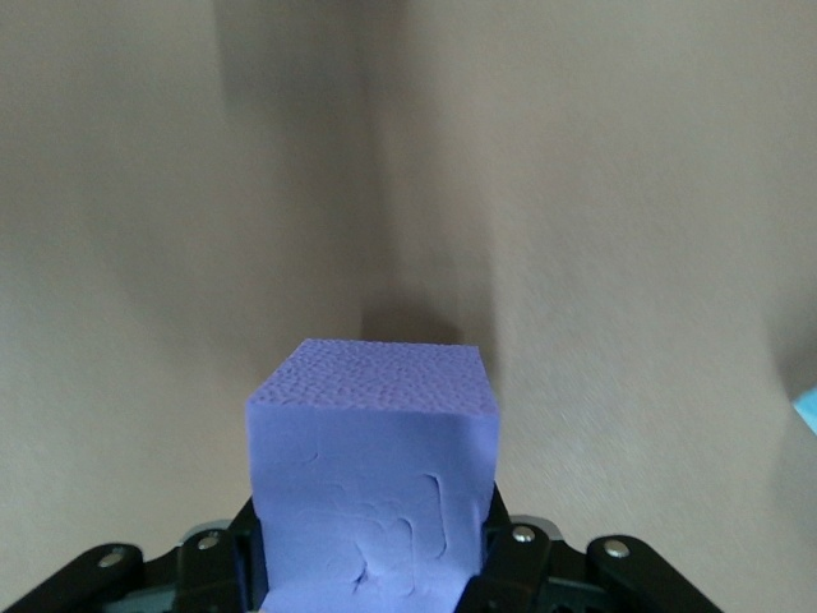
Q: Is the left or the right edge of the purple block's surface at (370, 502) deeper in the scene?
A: left
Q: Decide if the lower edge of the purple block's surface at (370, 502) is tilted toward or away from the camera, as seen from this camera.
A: away
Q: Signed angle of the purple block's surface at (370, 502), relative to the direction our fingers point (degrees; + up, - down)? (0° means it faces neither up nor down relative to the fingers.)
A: -4
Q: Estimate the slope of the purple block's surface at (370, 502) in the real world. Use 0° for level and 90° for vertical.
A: 2 deg
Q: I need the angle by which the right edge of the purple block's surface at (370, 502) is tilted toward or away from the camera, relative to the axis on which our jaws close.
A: toward by 4 deg
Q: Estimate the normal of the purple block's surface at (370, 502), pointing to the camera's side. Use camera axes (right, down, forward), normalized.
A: x=-0.07, y=0.19, z=-0.98
